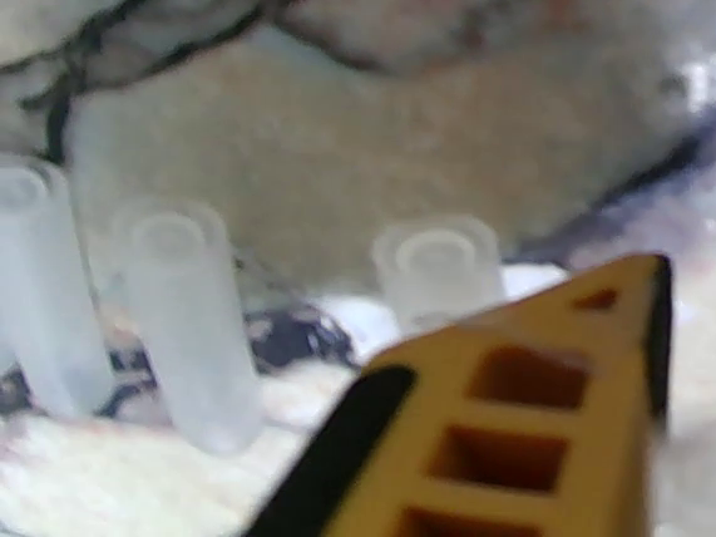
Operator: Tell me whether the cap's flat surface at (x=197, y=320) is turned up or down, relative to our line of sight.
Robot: Down
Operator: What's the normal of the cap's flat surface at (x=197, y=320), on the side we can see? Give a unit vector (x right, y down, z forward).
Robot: x=0.02, y=0.62, z=-0.78
